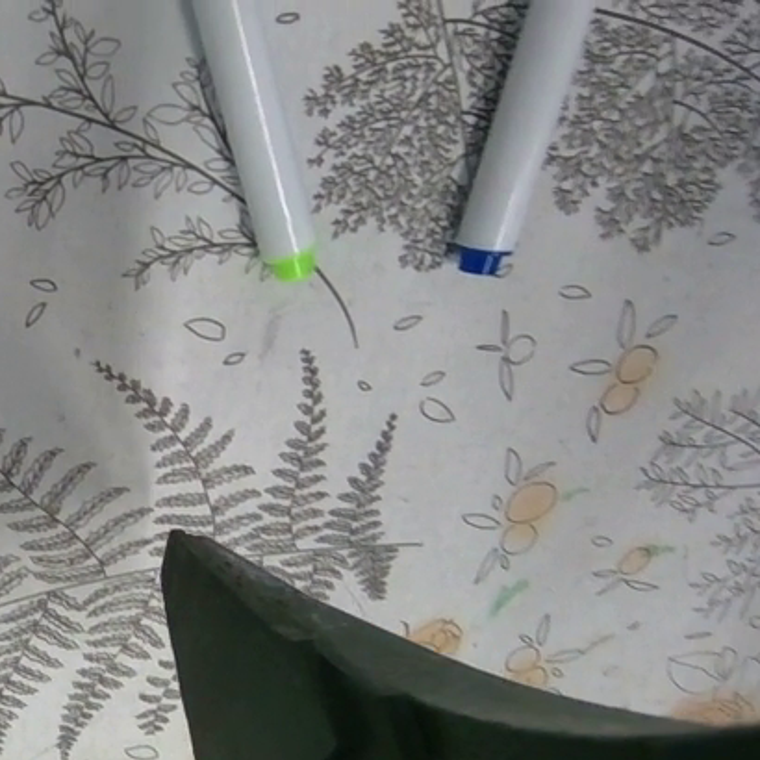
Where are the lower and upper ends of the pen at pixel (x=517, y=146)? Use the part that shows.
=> (x=474, y=273) and (x=569, y=0)
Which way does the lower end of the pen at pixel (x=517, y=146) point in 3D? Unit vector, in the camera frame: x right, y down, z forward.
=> [-0.25, 0.94, 0.23]
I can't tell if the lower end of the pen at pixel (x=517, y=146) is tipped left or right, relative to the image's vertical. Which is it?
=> Left.
